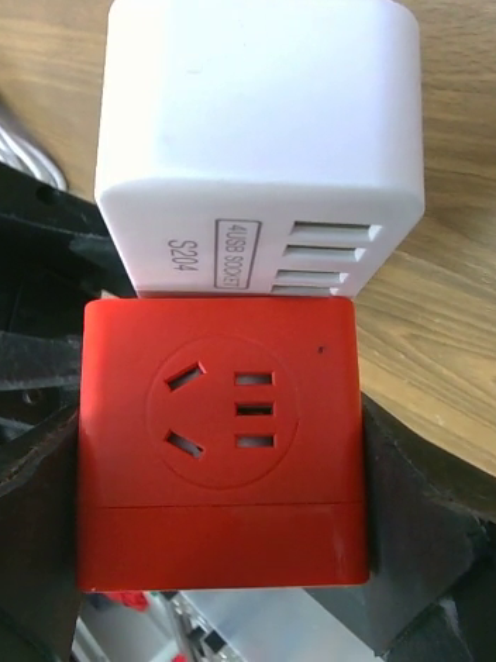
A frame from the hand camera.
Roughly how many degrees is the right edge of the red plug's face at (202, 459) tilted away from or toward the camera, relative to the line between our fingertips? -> Away from the camera by 2 deg
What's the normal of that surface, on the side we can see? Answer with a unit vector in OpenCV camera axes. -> [0.03, -0.24, -0.97]
